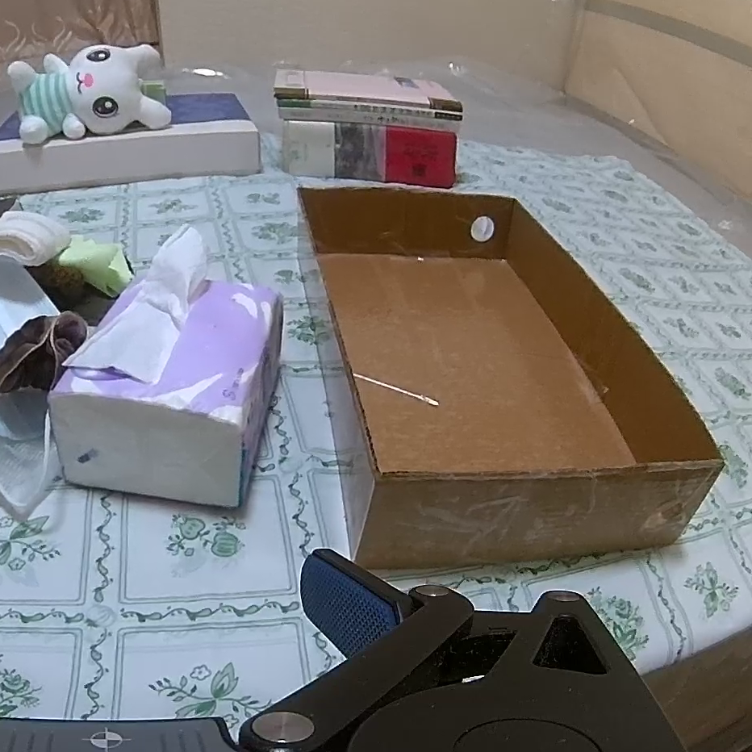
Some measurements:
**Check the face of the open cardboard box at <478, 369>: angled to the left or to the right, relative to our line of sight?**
to the right

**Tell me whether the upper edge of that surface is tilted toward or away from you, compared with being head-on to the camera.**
away from me

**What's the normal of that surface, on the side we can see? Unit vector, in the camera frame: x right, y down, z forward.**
x=0.14, y=-0.79, z=-0.60

